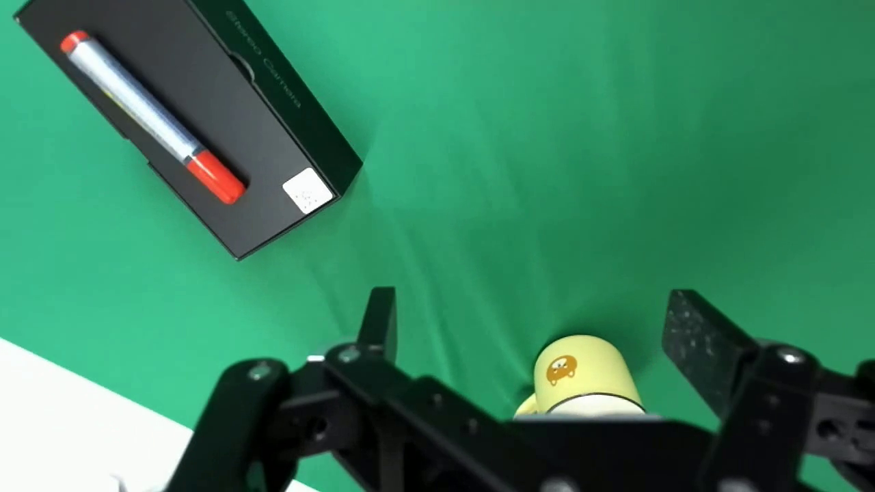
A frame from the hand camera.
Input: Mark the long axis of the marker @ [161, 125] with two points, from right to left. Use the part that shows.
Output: [238, 198] and [68, 35]
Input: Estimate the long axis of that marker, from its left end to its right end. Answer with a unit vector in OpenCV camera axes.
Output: [0.65, 0.71, 0.28]
